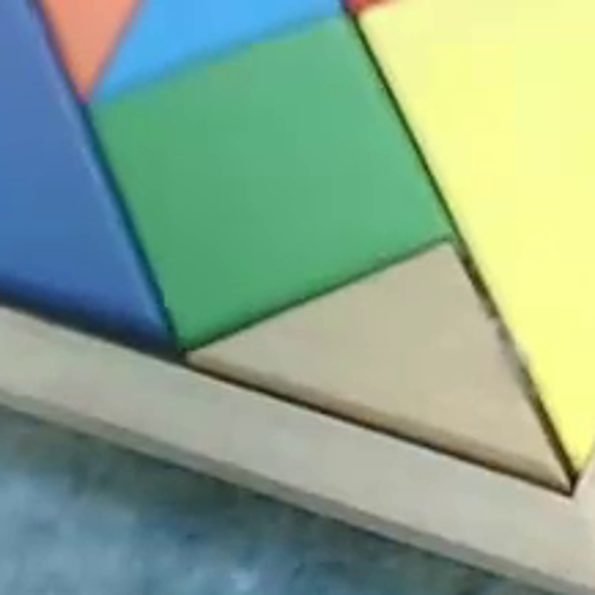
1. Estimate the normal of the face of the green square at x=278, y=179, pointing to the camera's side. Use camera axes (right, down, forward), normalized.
[-0.30, -0.46, -0.83]
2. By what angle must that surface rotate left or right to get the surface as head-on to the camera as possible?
Turn it right by 21 degrees
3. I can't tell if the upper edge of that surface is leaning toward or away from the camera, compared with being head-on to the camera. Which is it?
Away from the camera
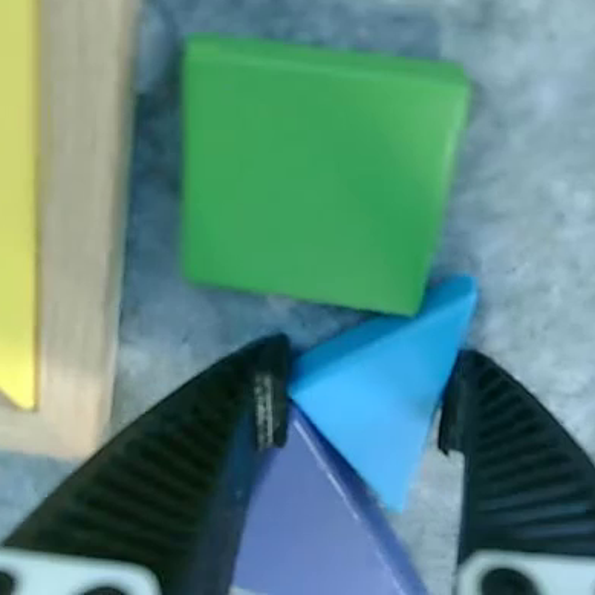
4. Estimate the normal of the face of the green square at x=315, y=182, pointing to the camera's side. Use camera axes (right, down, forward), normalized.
[-0.10, 0.57, -0.82]
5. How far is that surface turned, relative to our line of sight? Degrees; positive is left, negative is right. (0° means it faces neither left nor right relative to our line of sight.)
5
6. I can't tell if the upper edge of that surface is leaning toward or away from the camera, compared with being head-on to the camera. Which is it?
Toward the camera
